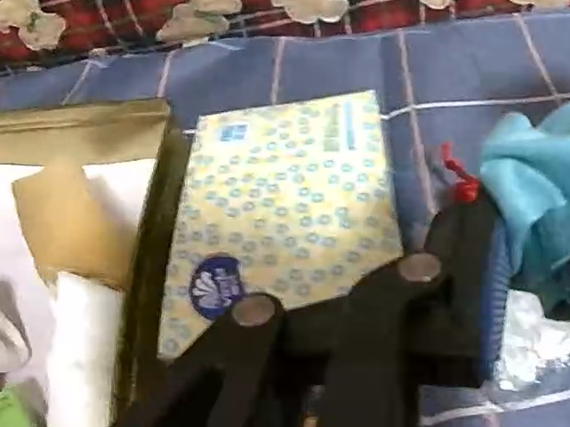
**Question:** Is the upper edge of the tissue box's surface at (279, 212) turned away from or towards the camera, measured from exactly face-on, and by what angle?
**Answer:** 41 deg away from the camera

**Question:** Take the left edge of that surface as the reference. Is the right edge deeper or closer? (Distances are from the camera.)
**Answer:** closer

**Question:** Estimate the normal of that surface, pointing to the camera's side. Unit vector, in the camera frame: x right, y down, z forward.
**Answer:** (-0.27, -0.63, -0.73)

